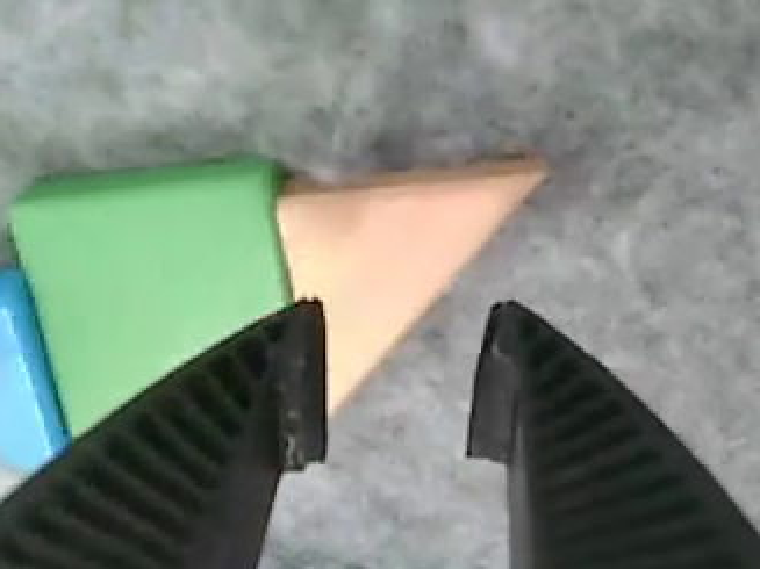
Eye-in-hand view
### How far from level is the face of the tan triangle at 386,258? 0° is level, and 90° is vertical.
2°

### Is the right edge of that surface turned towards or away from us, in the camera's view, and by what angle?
6° towards

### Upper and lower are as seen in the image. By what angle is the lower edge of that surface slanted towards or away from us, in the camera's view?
27° away

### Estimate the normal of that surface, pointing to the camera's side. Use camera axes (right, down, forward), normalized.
x=-0.11, y=0.47, z=-0.88

